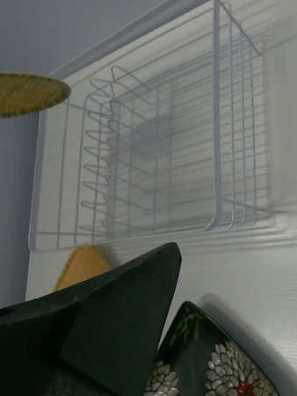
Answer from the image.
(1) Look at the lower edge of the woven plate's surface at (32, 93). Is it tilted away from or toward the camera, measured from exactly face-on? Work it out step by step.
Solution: Normal (right, down, forward): (0.38, 0.84, -0.39)
Result: Away.
